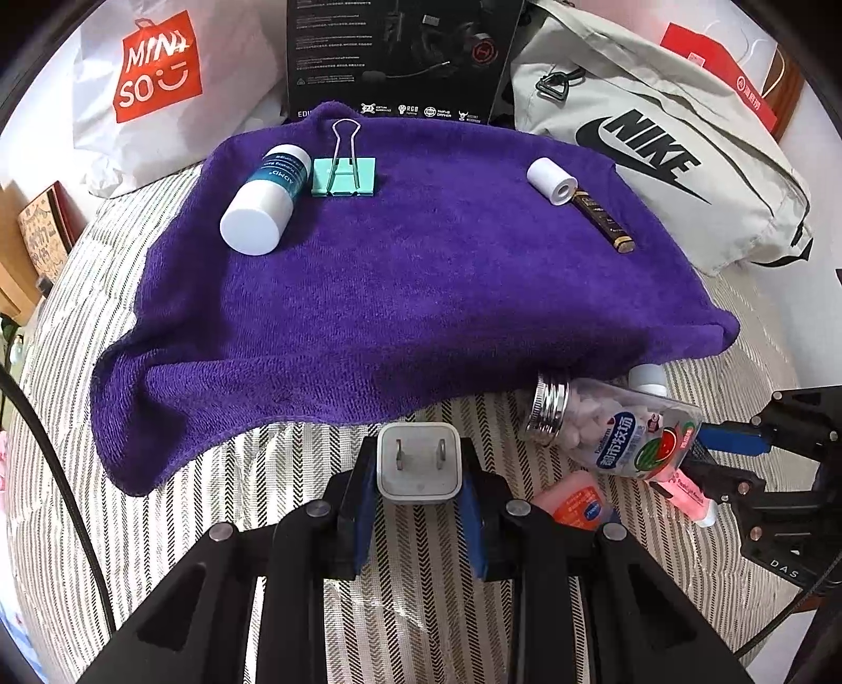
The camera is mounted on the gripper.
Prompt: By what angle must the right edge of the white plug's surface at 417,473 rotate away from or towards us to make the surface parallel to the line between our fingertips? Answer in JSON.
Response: {"turn": "towards", "degrees": 2}

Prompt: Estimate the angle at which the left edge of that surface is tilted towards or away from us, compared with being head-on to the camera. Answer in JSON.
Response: {"direction": "towards", "degrees": 3}

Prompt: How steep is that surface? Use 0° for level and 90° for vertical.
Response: 4 degrees

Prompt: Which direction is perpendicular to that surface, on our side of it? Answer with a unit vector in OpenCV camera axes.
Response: x=0.07, y=-0.45, z=-0.89

